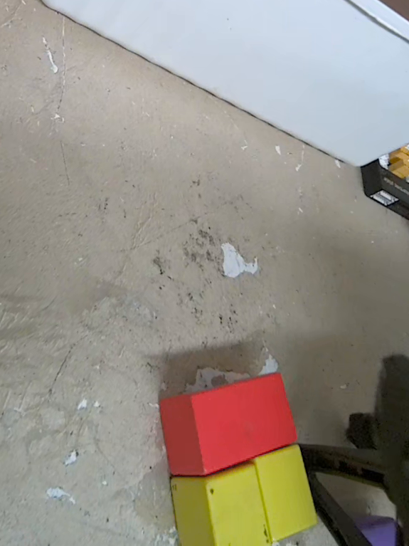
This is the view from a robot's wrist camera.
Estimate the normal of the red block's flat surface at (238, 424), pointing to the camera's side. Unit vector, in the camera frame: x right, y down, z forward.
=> (0.58, -0.27, -0.77)
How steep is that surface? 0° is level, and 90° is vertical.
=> 0°
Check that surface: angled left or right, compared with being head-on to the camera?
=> right
